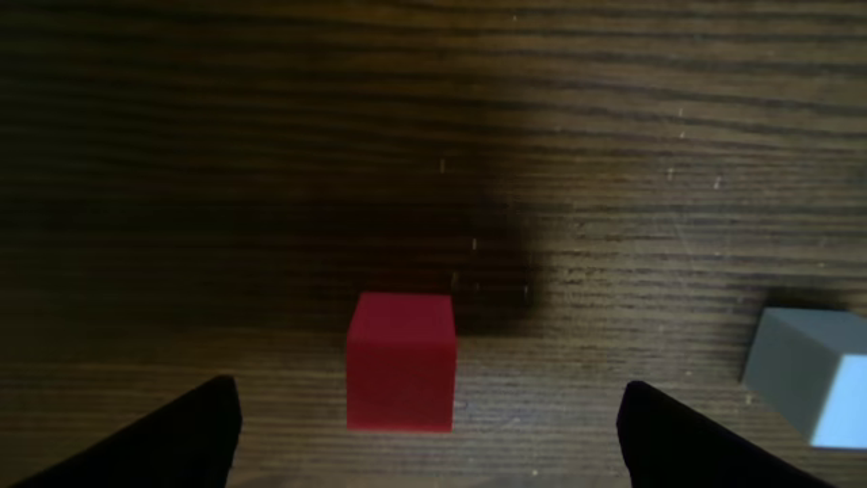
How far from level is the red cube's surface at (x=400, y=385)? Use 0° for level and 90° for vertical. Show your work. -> Normal (right, down, forward): [0.01, 0.12, -0.99]
Up: [0.01, 0.27, -0.96]
Result: 9 deg.
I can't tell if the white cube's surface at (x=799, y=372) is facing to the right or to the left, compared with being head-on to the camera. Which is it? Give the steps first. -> Normal (right, down, forward): [-1.00, -0.09, -0.02]
Result: Left.
